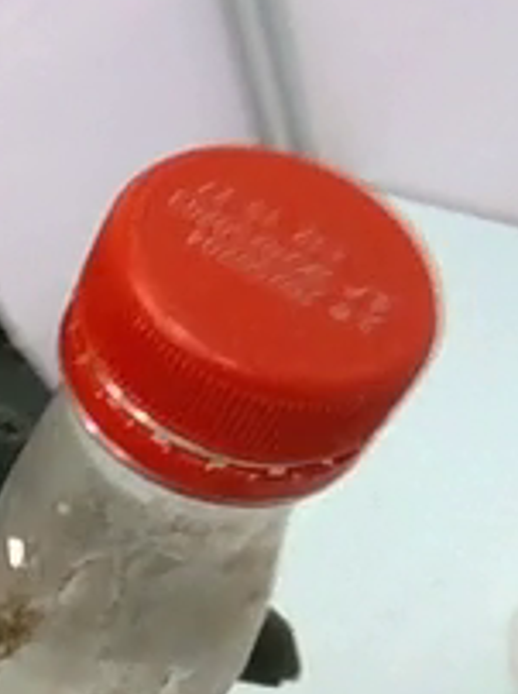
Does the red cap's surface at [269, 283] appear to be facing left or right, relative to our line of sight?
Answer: right
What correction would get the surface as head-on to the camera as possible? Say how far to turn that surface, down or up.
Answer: turn it down by 43°
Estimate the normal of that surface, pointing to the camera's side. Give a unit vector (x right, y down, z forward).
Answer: x=0.24, y=-0.63, z=-0.74
